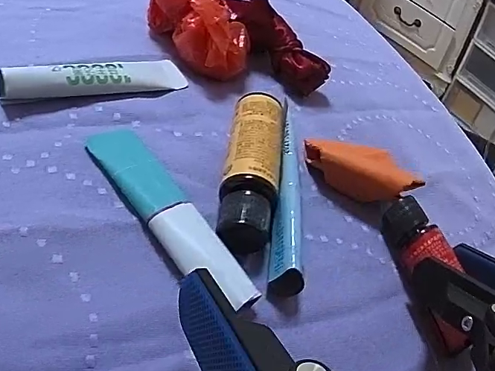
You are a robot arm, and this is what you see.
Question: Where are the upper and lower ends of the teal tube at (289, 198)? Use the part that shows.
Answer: (289, 101) and (281, 294)

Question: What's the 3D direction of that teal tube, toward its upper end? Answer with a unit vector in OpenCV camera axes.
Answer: (0.08, -0.75, 0.66)

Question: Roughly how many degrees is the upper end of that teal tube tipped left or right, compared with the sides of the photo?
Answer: right by 2°

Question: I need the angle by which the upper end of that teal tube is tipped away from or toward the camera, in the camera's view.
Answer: away from the camera by 42°

